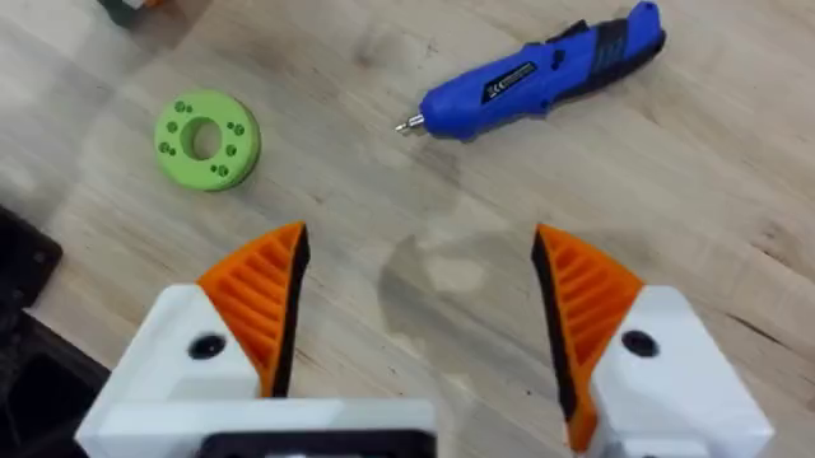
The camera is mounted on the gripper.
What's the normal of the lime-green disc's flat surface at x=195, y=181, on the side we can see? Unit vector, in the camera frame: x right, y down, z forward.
(-0.08, 0.01, -1.00)
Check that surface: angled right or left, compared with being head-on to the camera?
left
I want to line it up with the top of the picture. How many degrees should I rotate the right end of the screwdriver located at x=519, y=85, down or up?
turn it down by 21°
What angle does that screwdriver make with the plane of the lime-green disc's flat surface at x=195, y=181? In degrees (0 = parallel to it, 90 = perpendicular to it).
1°
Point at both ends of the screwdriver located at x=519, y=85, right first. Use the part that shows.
x=664, y=30 and x=397, y=131
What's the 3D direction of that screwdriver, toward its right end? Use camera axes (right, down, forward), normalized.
(0.94, -0.35, -0.07)
